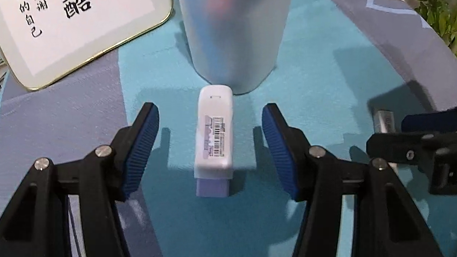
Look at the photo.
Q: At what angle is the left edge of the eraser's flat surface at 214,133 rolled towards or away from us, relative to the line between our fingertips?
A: 6 deg away
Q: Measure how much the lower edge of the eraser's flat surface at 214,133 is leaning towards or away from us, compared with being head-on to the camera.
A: 16 deg towards
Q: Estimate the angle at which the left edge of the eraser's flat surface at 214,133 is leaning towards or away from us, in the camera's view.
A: 5 deg away
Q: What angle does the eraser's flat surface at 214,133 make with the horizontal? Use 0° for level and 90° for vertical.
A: 5 deg
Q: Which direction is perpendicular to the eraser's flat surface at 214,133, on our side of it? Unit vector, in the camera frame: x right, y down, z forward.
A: x=-0.03, y=-0.29, z=-0.96
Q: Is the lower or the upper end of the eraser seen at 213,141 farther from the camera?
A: Upper
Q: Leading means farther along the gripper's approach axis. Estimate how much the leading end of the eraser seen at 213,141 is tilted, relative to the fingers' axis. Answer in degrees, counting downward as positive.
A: -39
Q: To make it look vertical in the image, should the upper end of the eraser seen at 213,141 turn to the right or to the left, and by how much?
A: Turn it 1 deg left
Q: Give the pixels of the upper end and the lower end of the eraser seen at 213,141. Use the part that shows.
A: 214,85 and 212,196
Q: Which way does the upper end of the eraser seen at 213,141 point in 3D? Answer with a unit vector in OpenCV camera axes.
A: x=-0.01, y=-0.96, z=0.27
